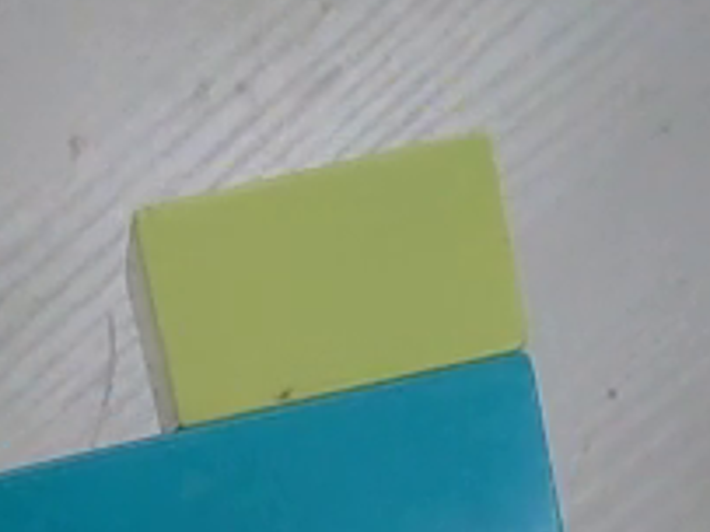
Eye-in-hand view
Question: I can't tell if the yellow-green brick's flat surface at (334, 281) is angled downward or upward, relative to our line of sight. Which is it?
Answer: upward

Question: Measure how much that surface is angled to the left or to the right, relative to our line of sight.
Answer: to the right by 8°

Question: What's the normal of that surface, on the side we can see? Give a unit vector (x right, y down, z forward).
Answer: (0.15, -0.21, -0.97)

